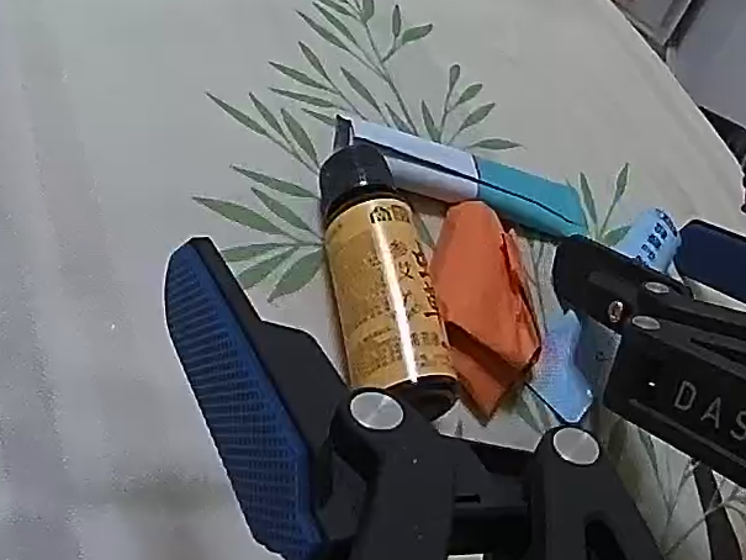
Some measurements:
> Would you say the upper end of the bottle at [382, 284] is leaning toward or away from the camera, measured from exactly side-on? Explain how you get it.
Ends: upper [340, 145]; lower [414, 425]
Axis, lower to upper (right, down, forward): (-0.25, -0.81, 0.53)
Result: away
